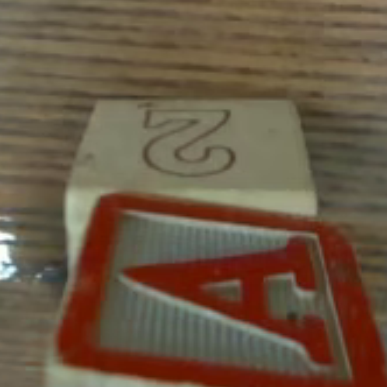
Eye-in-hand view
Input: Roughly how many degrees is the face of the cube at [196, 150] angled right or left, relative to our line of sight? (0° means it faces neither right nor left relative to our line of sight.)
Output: 0 degrees
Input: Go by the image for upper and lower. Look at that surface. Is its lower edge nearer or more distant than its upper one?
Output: nearer
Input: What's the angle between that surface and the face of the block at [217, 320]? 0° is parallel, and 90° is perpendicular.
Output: 3 degrees
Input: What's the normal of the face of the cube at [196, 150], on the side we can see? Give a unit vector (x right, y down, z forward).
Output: [0.00, -0.86, -0.51]
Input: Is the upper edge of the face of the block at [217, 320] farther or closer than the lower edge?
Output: farther
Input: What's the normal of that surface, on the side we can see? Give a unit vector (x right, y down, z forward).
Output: [0.05, -0.86, -0.51]
